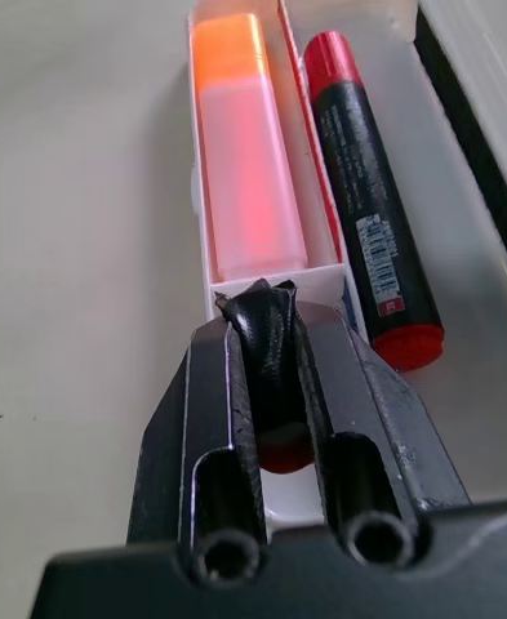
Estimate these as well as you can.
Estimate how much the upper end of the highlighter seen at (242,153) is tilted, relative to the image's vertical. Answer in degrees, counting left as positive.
6

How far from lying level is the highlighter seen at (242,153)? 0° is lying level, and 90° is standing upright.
3 degrees.

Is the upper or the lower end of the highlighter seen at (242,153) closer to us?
The lower end.

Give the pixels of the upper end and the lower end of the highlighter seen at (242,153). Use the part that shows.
(226,12) and (255,277)

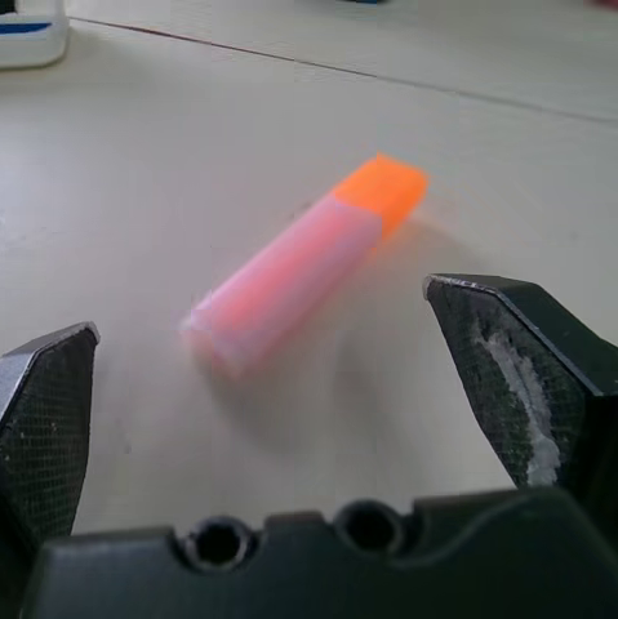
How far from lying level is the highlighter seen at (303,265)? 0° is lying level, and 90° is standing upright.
7 degrees.

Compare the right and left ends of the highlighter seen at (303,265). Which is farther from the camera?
The right end.

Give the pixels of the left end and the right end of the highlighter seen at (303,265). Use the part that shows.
(201,358) and (415,163)

